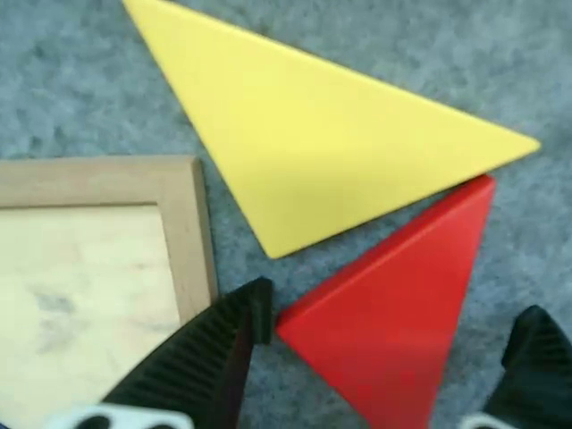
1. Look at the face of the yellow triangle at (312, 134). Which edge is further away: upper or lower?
lower
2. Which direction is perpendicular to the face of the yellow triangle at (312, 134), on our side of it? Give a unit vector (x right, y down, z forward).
[-0.05, 0.36, -0.93]
